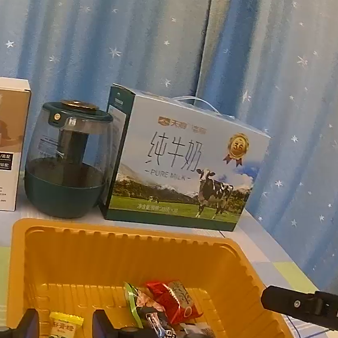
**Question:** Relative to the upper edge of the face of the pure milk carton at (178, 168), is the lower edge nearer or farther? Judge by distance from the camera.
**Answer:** Farther

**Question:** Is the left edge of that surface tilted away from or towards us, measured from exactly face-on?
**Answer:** Towards

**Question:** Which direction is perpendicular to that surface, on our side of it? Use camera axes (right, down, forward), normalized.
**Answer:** (0.41, 0.36, -0.84)

